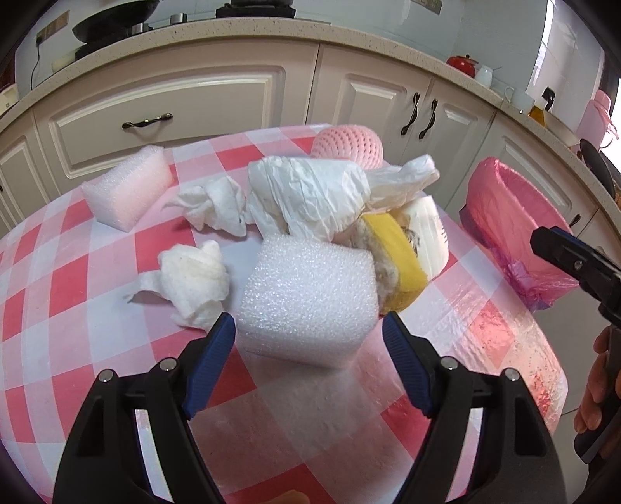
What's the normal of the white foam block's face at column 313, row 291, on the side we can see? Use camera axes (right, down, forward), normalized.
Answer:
(0.12, -0.61, -0.78)
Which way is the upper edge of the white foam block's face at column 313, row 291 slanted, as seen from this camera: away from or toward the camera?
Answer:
away from the camera
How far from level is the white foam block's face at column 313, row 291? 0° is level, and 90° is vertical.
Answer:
2 degrees
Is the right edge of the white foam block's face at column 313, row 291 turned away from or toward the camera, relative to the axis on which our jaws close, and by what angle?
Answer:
6 degrees away from the camera
